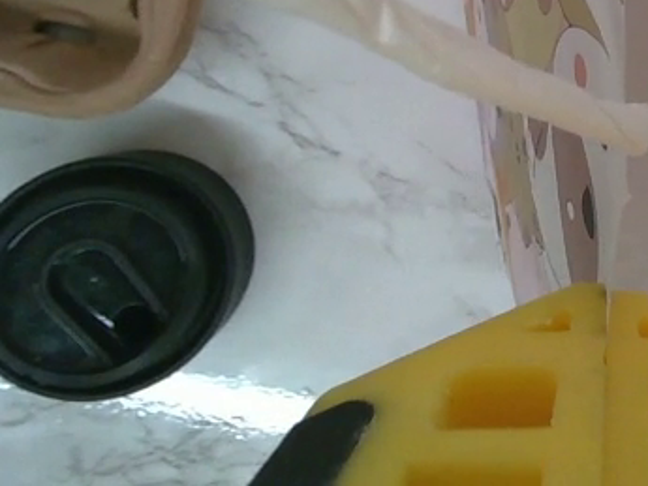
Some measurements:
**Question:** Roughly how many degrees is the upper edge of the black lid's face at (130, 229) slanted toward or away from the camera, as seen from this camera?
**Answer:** toward by 9°

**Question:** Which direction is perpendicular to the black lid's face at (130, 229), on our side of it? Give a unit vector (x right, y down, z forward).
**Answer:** (-0.05, 0.18, -0.98)

